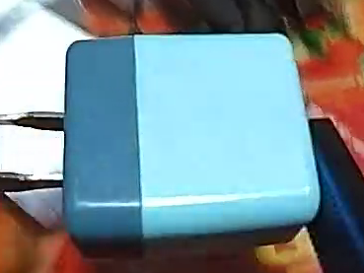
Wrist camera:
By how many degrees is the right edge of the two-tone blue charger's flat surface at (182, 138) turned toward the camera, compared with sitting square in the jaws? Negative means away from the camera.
5
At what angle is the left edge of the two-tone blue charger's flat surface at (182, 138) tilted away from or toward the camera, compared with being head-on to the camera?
1° away
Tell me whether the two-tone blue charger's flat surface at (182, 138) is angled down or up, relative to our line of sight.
up
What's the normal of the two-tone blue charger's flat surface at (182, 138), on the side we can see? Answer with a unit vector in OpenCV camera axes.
[-0.02, -0.44, -0.90]
